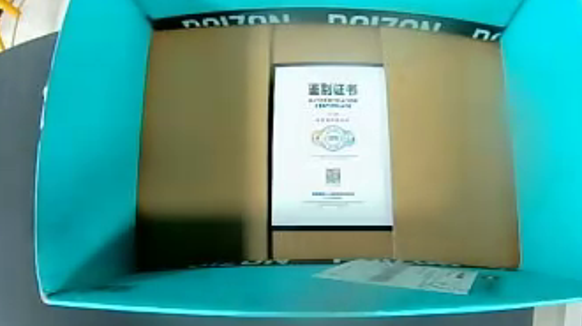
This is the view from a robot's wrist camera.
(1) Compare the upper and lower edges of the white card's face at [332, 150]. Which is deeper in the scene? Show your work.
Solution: Normal (right, down, forward): (-0.09, -0.18, -0.98)
Result: The upper edge.
